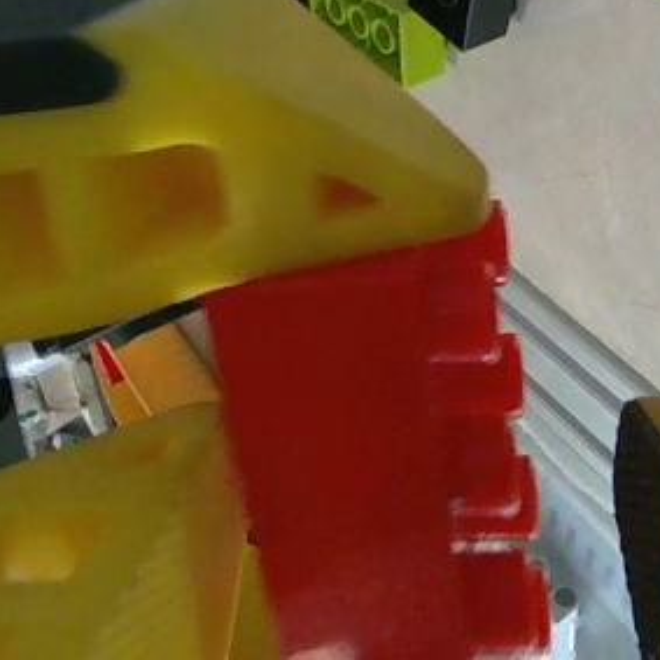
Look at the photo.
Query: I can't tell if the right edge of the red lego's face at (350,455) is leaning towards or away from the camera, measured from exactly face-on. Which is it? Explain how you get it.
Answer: Normal (right, down, forward): (-0.18, 0.47, -0.87)
Result: Towards
